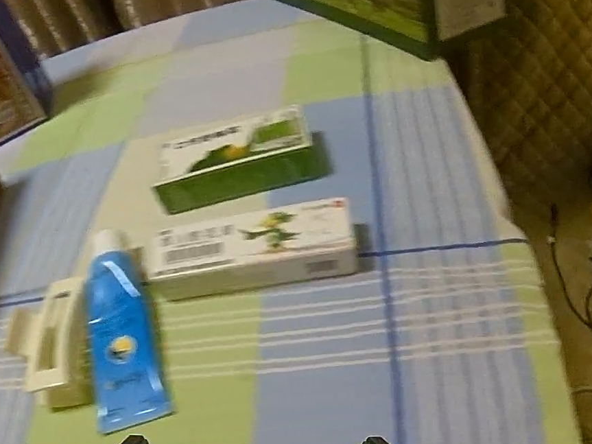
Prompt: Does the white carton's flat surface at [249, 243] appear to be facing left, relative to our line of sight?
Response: Yes

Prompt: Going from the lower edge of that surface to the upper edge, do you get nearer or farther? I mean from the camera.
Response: Farther

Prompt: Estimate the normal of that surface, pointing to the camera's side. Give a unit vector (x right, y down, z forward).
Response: (-0.20, -0.60, -0.77)

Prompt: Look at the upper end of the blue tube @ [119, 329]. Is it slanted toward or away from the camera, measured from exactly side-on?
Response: Away from the camera

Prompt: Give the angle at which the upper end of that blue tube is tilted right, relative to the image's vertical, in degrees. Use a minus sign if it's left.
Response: -8

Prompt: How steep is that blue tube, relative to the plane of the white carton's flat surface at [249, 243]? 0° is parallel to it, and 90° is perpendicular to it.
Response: 6 degrees

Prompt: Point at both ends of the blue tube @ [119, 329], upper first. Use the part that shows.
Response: [106, 230] and [136, 428]

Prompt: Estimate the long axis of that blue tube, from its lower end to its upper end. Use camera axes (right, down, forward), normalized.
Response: (-0.28, -0.79, 0.55)

